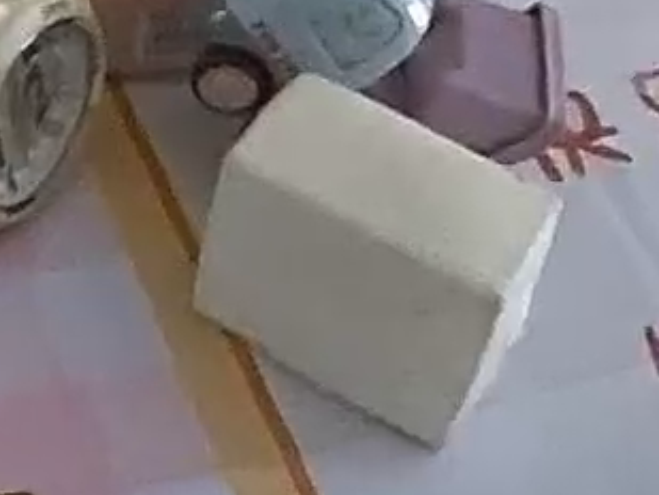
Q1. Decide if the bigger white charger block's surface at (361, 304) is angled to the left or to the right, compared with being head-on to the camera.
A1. To the left.

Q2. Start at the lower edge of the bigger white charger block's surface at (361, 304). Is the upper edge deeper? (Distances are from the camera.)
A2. No.

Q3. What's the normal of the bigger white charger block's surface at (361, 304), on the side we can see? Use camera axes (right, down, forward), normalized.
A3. (-0.43, 0.56, -0.71)

